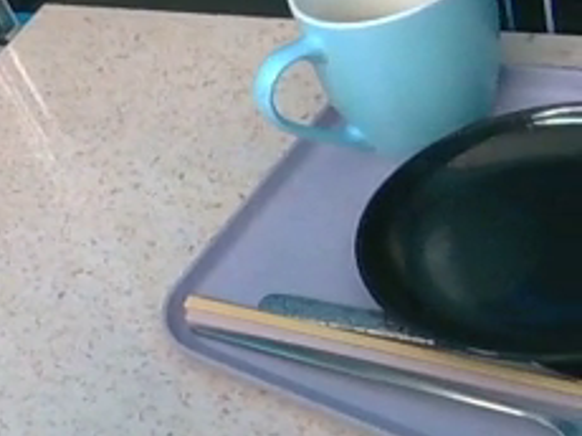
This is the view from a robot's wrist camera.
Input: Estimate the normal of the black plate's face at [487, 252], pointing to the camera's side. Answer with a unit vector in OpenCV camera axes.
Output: [-0.19, -0.63, -0.75]
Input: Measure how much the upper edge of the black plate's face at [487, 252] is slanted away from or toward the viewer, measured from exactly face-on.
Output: 38 degrees away from the viewer
